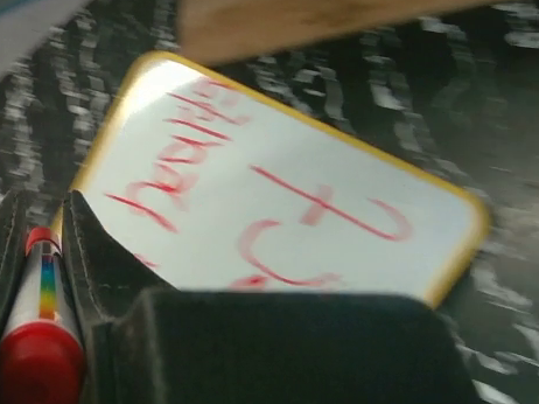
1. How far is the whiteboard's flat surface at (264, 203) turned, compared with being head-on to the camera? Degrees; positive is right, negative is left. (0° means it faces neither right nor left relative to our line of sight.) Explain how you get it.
Normal (right, down, forward): [0.02, 0.19, -0.98]
Result: 1
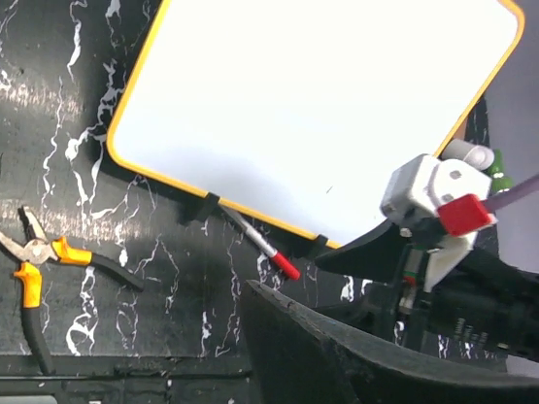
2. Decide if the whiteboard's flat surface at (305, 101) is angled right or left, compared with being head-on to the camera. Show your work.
Normal (right, down, forward): [0.50, 0.36, -0.79]
Result: right
